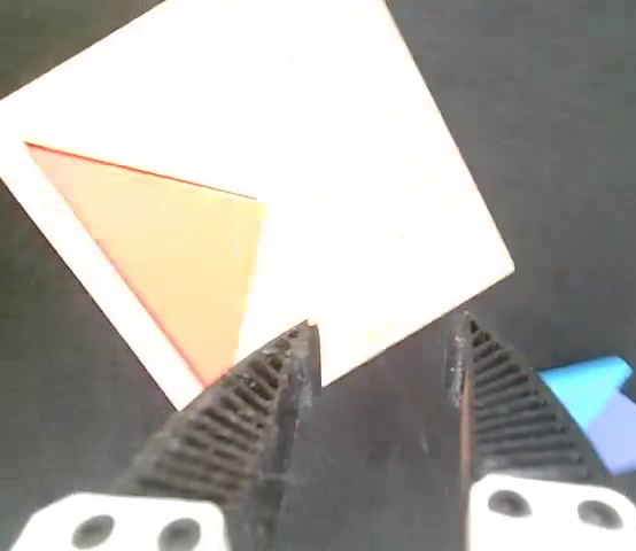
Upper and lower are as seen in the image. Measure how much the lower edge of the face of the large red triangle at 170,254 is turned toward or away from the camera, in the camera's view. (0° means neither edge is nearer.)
8° away from the camera
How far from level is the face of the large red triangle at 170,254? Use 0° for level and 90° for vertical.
1°
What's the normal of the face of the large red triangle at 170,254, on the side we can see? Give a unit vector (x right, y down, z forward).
(0.07, 0.17, -0.98)
